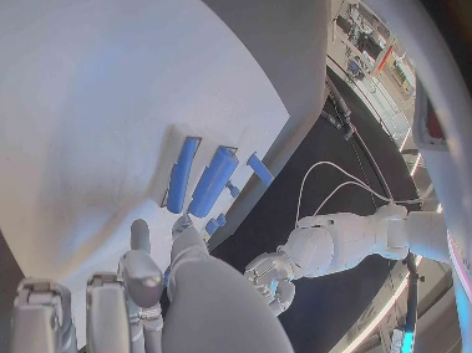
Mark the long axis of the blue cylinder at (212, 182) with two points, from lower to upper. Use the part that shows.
(193, 214) and (232, 149)
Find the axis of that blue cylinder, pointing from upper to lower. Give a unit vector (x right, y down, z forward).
x=-0.61, y=0.73, z=0.31
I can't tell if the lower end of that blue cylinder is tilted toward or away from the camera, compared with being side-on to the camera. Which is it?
away
